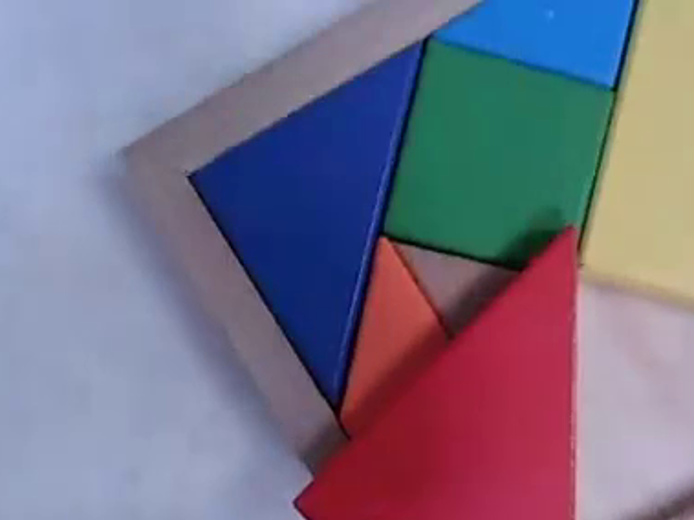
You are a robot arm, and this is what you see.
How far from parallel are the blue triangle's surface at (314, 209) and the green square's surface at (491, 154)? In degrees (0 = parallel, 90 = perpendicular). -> 2 deg
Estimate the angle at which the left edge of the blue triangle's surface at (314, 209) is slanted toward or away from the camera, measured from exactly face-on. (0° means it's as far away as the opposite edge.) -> away by 5 deg
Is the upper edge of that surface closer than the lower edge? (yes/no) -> no
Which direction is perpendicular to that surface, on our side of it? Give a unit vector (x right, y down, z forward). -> [-0.05, -0.21, -0.98]
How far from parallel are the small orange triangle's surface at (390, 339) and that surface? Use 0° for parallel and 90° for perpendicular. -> 2 deg
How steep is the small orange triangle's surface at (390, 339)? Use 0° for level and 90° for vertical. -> 2 deg
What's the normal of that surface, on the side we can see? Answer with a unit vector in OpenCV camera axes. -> [-0.04, -0.17, -0.98]
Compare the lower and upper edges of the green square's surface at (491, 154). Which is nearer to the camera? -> lower
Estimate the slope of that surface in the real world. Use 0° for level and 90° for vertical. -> 1 deg
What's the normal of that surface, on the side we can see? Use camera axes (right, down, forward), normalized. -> [-0.02, -0.19, -0.98]
